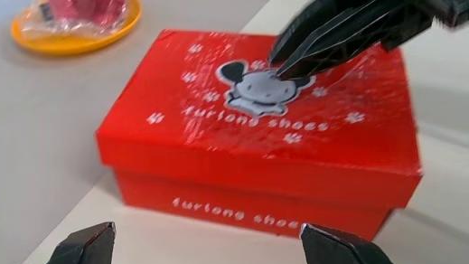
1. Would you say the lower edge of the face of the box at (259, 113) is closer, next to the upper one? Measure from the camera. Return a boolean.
True
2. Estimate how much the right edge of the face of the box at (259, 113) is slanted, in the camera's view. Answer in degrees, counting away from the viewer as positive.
3
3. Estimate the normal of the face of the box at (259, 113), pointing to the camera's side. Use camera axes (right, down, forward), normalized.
[-0.01, -0.77, -0.63]
